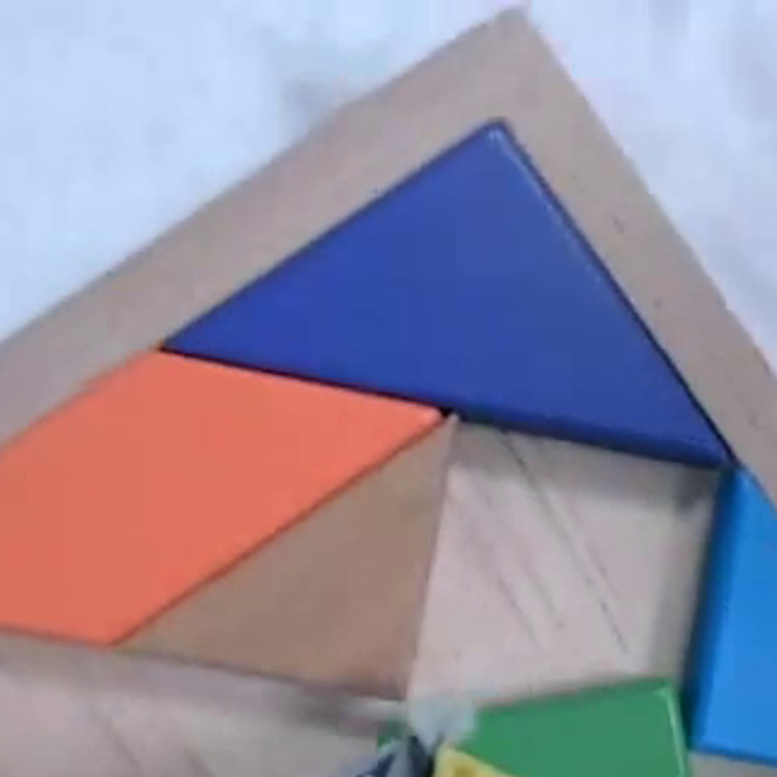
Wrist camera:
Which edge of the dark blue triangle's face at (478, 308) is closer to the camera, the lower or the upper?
The lower edge

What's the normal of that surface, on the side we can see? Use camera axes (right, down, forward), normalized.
[-0.03, -0.17, -0.98]

